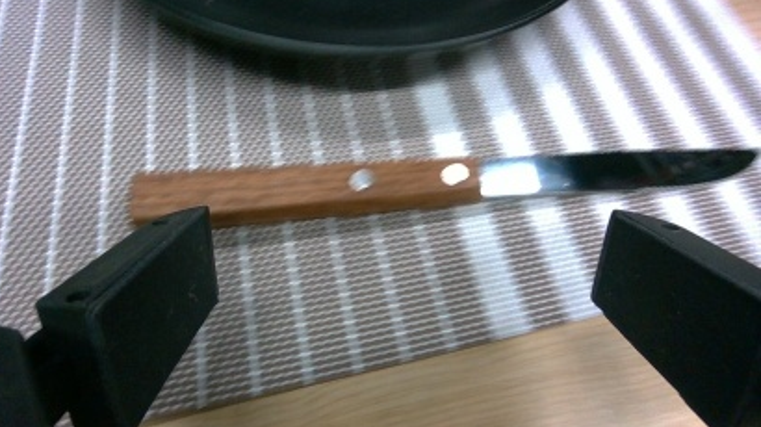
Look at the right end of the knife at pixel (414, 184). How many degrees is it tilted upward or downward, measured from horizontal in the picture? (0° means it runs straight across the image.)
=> 4 deg up
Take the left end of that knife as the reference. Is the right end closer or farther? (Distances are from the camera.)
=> Farther
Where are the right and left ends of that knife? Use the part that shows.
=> (756, 160) and (128, 204)
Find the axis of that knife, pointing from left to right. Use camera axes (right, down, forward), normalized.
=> [0.97, -0.08, 0.24]
